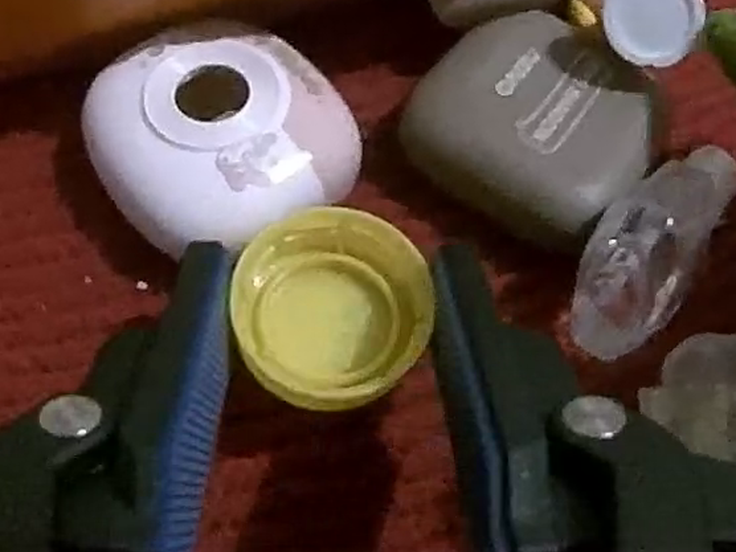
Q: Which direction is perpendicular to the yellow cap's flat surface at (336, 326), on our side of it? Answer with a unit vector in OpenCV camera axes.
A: [0.19, -0.25, -0.95]
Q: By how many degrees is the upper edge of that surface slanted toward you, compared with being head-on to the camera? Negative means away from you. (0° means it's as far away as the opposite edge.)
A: -11
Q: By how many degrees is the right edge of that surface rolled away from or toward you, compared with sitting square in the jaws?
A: 8 deg away
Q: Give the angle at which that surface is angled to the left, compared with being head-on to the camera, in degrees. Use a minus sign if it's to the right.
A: -9
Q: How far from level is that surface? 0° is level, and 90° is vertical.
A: 15 deg
